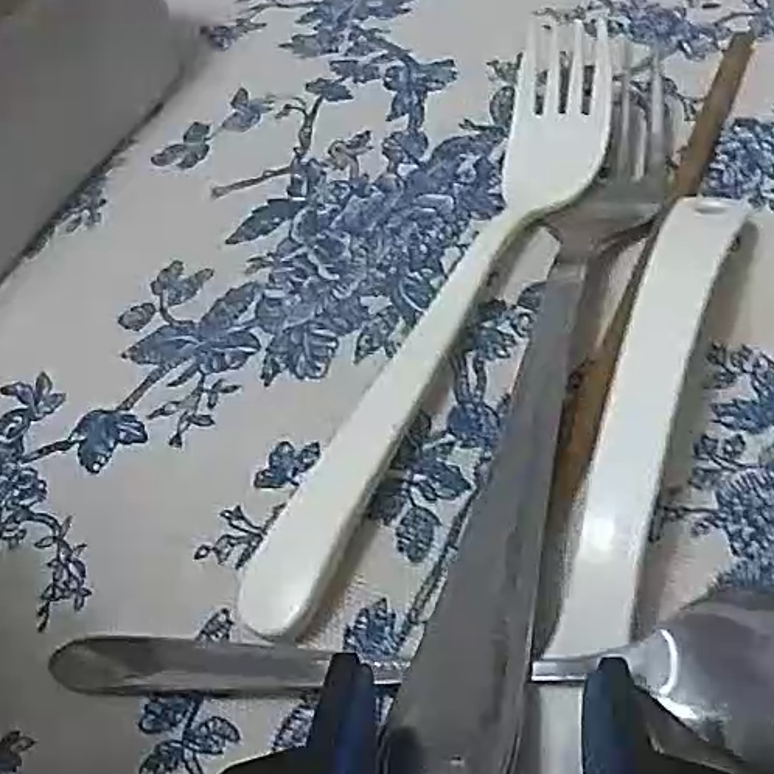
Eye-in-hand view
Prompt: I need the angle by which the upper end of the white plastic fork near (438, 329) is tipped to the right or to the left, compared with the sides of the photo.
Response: to the right by 32°

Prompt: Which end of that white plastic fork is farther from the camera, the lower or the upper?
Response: the upper end

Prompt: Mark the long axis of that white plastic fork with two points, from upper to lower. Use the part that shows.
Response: (629, 34) and (254, 631)

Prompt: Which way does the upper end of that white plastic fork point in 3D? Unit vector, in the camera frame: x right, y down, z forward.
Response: (0.45, -0.72, 0.52)

